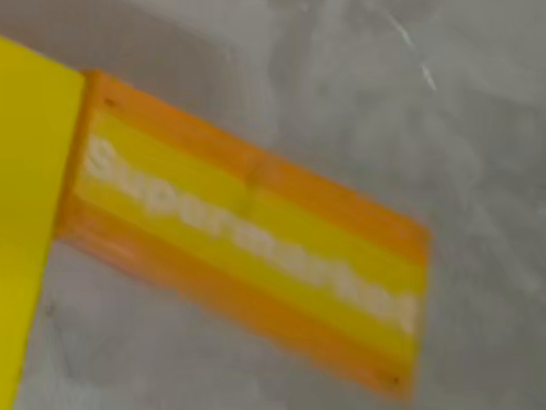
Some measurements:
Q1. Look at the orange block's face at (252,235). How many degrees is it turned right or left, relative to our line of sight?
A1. Right by 30°.

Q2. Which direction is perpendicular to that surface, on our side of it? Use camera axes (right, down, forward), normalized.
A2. x=0.52, y=0.00, z=-0.86

